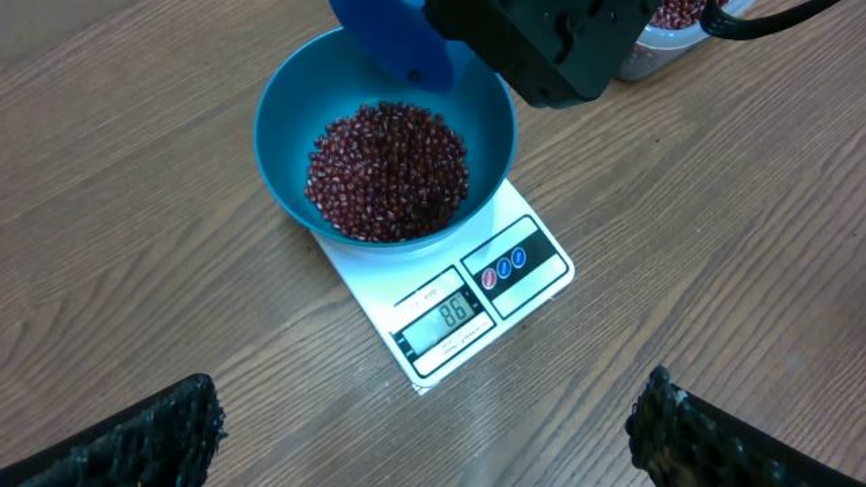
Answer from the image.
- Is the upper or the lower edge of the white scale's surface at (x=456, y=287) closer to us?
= the lower edge
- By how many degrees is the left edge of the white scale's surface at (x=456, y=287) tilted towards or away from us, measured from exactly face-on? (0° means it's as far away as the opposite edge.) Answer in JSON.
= {"direction": "towards", "degrees": 7}
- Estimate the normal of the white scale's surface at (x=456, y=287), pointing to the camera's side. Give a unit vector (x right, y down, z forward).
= (0.07, -0.26, -0.96)
